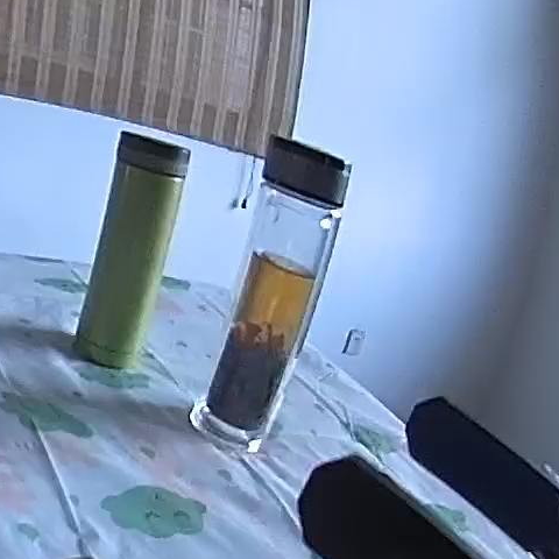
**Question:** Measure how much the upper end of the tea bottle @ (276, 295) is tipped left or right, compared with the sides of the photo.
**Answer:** 16° right

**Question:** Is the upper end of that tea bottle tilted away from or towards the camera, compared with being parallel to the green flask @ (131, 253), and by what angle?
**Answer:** 2° towards

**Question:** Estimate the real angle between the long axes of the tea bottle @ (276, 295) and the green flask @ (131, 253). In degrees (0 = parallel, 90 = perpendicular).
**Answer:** 2°

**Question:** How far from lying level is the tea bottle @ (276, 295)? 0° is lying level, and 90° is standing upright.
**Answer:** 89°

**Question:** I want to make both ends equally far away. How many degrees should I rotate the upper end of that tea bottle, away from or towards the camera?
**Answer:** turn it 12° away from the camera

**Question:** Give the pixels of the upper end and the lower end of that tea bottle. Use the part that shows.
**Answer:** (311, 145) and (227, 442)

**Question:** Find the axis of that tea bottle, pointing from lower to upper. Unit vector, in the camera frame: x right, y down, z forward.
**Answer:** (0.31, -0.94, -0.17)

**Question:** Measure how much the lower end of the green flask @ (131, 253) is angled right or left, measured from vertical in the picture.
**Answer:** 14° left

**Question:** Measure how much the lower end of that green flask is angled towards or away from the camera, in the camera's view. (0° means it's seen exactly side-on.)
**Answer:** 10° away

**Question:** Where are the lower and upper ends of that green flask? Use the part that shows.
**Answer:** (100, 366) and (156, 138)

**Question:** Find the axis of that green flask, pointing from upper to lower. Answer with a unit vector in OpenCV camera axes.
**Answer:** (-0.32, 0.94, 0.14)

